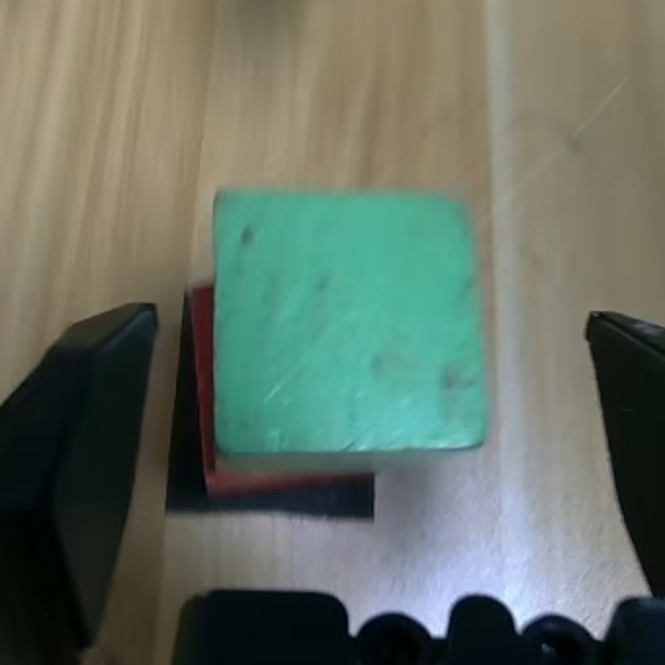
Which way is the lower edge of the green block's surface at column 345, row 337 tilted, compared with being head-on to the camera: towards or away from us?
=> towards
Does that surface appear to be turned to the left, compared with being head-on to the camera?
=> nope
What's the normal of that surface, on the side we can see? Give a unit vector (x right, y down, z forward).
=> (0.14, -0.30, -0.94)
